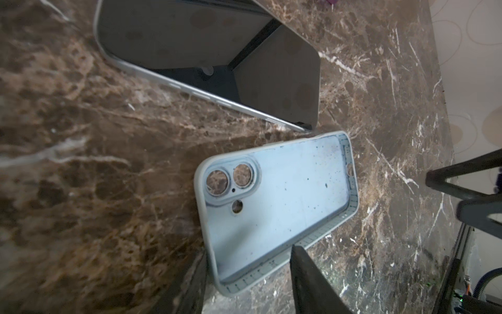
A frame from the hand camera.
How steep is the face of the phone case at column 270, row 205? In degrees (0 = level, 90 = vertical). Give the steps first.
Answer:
Normal (right, down, forward): x=0.53, y=-0.08, z=-0.84
Up: x=0.53, y=-0.07, z=-0.84
Result: 1°
